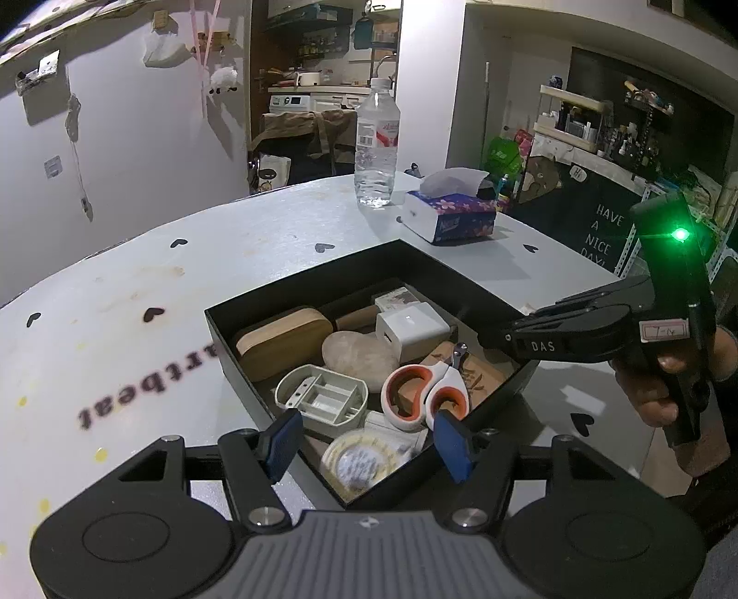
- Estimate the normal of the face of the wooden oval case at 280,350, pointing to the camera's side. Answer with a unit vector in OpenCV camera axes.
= [0.59, 0.39, -0.71]
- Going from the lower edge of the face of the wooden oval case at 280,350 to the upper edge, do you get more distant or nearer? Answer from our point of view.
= Nearer
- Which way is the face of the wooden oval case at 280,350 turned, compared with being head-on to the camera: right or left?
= Right
